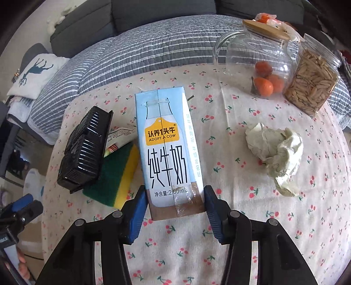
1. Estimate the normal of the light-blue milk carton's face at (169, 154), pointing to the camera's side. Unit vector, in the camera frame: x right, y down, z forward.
[-0.04, -0.23, -0.97]
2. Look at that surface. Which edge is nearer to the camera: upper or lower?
Lower.
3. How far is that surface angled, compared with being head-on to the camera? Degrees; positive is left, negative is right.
5
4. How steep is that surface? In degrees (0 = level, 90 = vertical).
17 deg.
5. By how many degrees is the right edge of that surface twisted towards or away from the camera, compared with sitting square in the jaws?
2 deg towards.
